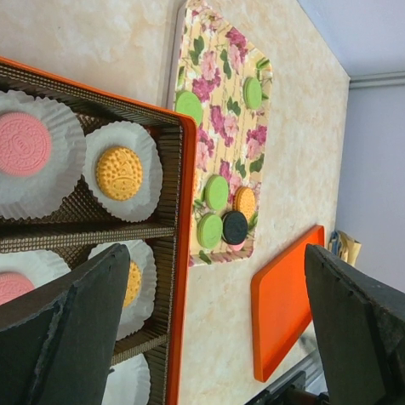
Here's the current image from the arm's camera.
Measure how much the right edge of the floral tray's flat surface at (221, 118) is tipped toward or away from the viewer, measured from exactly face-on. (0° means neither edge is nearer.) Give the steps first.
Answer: Normal (right, down, forward): (0.81, 0.08, -0.59)
Result: away by 57 degrees
